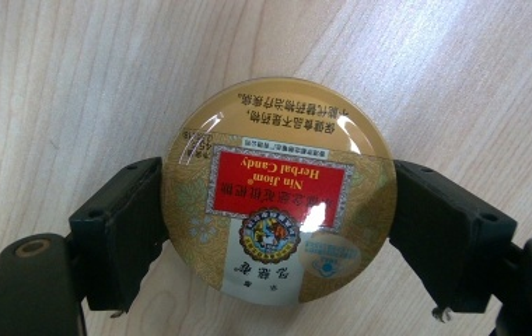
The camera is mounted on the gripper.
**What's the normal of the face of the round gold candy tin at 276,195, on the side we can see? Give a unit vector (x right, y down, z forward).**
x=0.03, y=0.19, z=-0.98

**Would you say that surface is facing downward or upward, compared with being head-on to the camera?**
Down

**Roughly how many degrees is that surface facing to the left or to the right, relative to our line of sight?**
4° right

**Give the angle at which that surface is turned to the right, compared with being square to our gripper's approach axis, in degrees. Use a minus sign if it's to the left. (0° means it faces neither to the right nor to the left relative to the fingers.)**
-2

